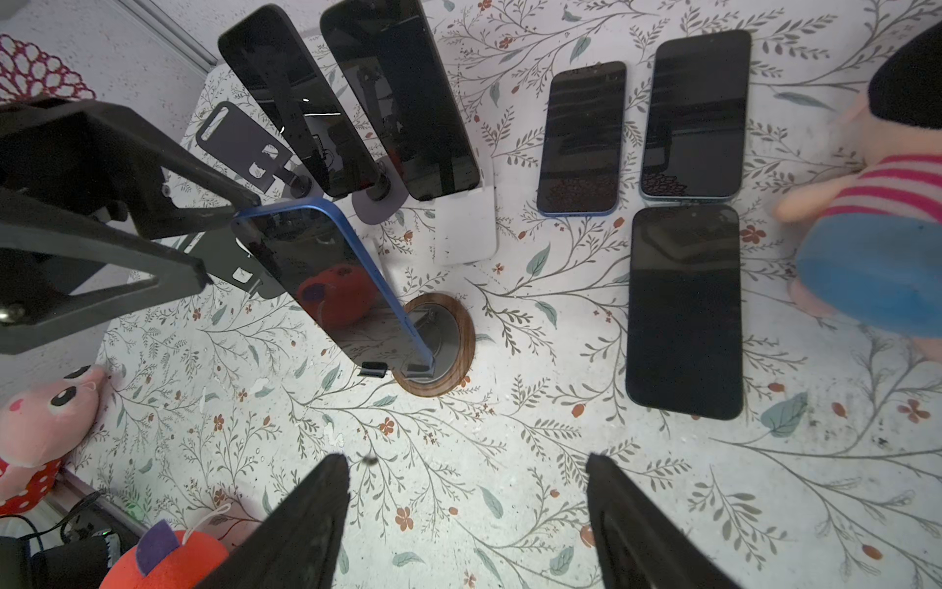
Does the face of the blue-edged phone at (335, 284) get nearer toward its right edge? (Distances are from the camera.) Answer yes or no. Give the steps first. Normal (right, down, forward): (-0.18, 0.76, -0.63)
Result: Yes.
